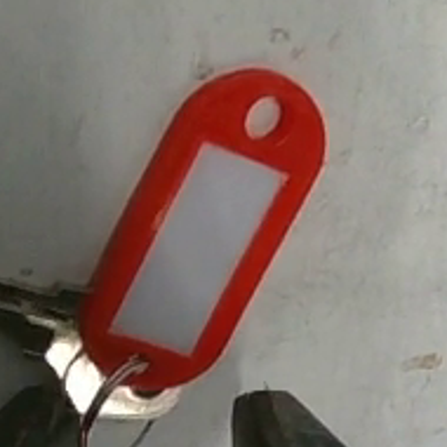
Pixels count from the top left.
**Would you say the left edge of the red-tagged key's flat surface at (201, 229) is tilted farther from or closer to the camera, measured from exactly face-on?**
closer

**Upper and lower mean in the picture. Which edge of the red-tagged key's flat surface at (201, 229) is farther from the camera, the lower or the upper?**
lower

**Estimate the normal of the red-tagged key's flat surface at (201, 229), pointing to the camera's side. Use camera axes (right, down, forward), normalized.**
[0.33, 0.47, -0.82]

